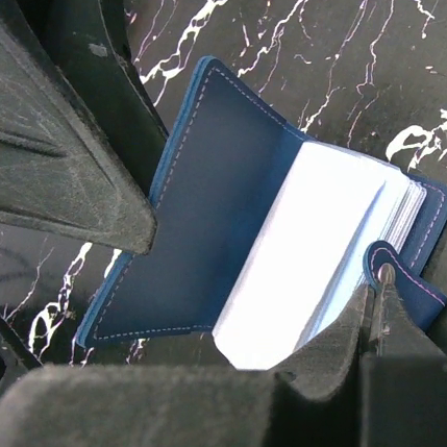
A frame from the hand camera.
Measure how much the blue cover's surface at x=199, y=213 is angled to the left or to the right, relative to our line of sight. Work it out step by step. Normal (right, down, forward): (0.62, 0.39, -0.69)
Result: To the right by 39 degrees
